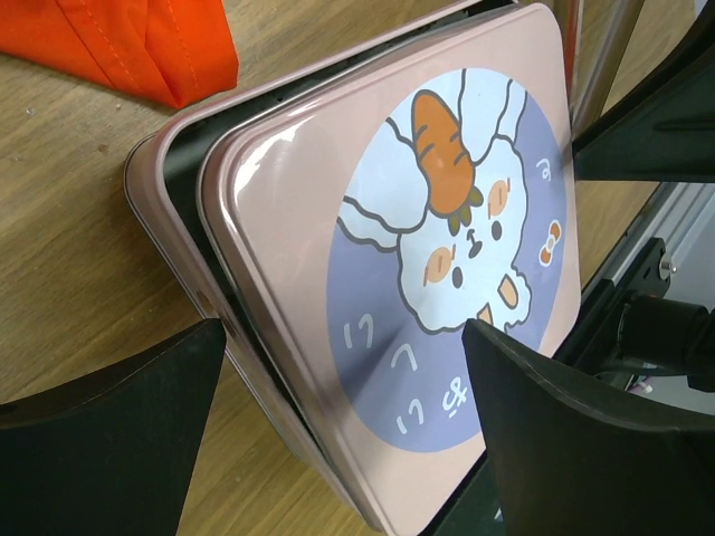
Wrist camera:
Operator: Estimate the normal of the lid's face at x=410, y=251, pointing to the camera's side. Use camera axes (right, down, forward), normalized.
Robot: [0.62, 0.14, -0.77]
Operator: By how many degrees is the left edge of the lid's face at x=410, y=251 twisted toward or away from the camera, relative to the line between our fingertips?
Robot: toward the camera by 39°
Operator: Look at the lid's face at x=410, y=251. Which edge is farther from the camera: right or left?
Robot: the right edge
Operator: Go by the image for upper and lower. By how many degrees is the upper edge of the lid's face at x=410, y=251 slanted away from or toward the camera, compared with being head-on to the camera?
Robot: toward the camera by 9°
